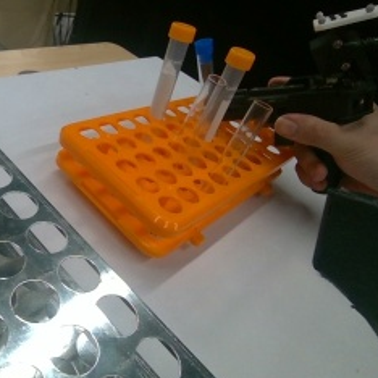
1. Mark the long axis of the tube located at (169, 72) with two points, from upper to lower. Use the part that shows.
(185, 23) and (155, 118)
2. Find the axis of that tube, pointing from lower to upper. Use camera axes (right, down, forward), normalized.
x=0.33, y=-0.79, z=-0.52
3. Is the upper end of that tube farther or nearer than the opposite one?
Nearer.
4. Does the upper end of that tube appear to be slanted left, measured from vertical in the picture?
No.
